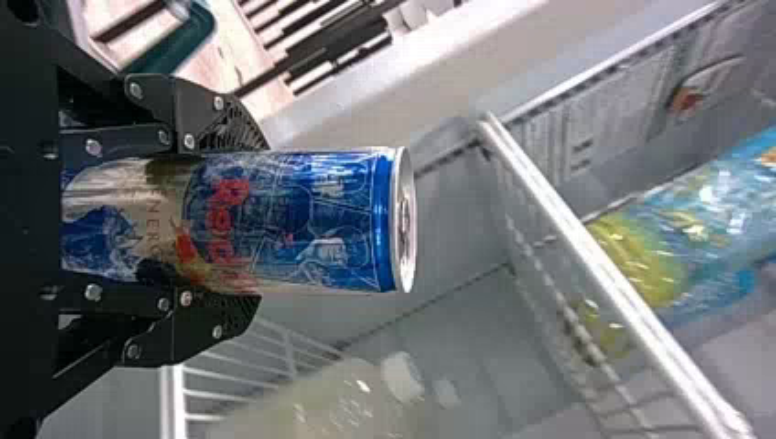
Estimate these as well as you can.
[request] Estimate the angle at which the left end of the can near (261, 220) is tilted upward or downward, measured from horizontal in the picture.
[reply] Down by 2°.
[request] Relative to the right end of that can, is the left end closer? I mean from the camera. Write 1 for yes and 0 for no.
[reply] 0
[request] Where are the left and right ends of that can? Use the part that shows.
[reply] (61, 226) and (416, 216)
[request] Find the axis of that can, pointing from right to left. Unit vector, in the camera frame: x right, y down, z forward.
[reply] x=-0.98, y=0.03, z=0.17
